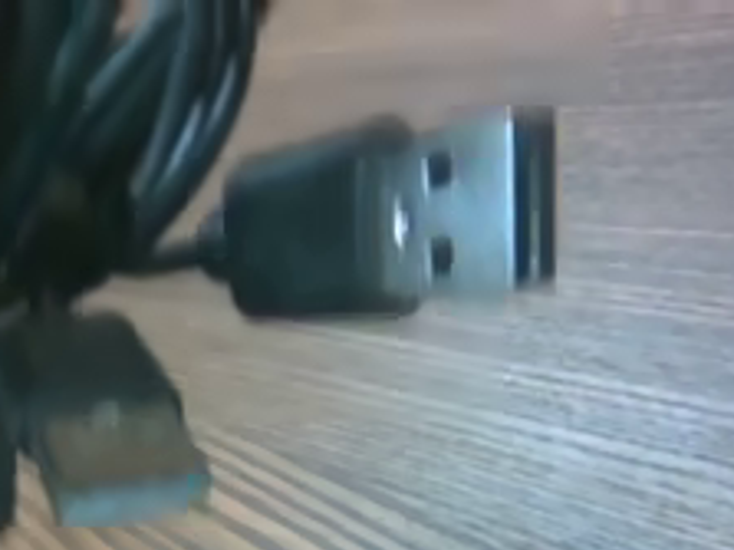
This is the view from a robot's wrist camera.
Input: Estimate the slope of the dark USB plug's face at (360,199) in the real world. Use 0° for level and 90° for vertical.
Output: 44°.
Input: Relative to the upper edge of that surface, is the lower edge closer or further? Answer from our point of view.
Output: Further.
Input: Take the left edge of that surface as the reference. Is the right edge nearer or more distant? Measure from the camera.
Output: Nearer.
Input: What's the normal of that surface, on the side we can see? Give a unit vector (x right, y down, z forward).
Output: x=-0.69, y=0.16, z=-0.71
